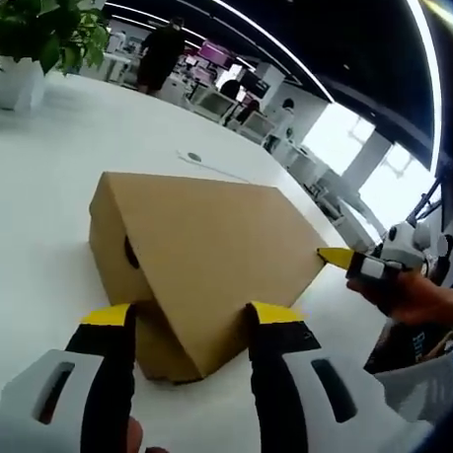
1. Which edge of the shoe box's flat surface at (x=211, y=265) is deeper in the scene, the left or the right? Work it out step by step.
Normal (right, down, forward): (0.51, -0.65, -0.56)
Result: right
